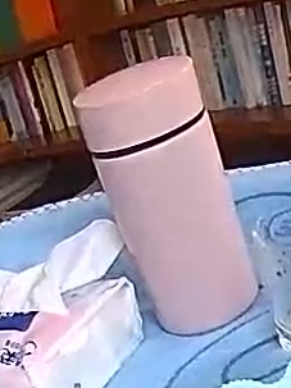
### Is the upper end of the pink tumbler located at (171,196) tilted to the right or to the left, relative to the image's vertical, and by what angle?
to the left by 16 degrees

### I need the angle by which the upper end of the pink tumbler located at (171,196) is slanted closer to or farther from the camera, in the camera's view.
closer to the camera by 25 degrees

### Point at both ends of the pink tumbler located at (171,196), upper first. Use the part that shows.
(136,64) and (210,329)

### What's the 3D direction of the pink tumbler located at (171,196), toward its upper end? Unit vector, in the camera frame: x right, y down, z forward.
(-0.30, -0.87, -0.40)

